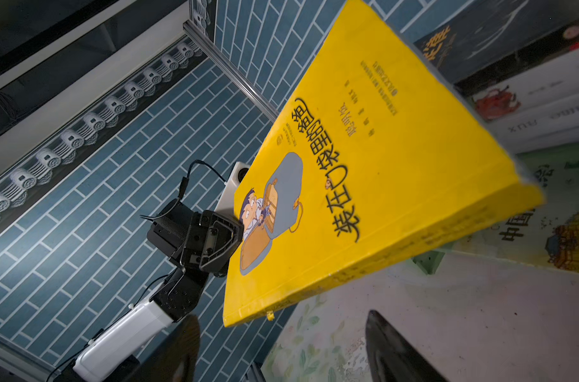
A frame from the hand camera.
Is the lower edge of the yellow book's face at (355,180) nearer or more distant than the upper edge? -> Nearer
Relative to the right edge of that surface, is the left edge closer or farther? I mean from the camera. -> Farther
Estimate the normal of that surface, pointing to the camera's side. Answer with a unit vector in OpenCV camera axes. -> [-0.84, -0.25, -0.48]
